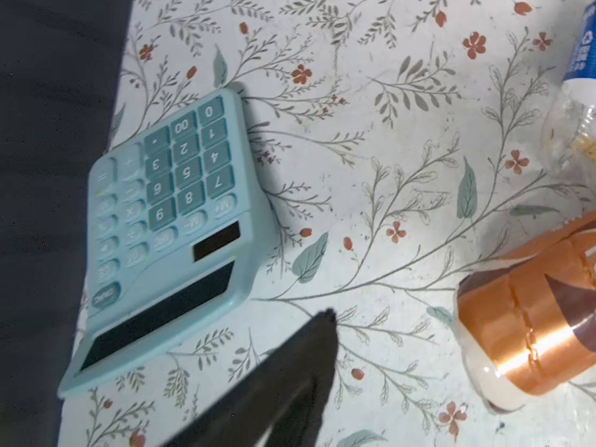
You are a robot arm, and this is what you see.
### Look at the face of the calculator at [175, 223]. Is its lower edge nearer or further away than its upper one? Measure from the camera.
nearer

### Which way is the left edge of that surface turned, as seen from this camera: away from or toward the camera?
away

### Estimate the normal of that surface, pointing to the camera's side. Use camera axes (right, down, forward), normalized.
[-0.64, -0.11, -0.76]

